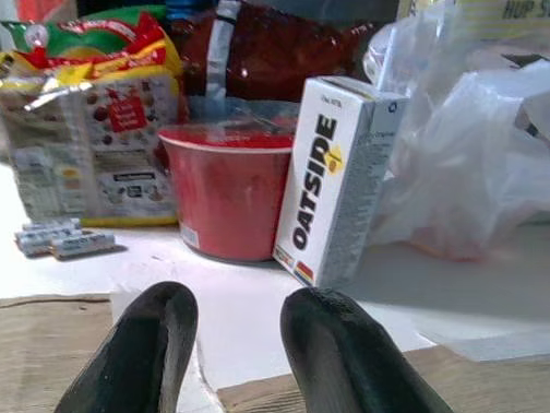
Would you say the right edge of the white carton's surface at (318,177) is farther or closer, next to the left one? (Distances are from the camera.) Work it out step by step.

Normal (right, down, forward): (-0.81, 0.15, -0.57)
Result: closer

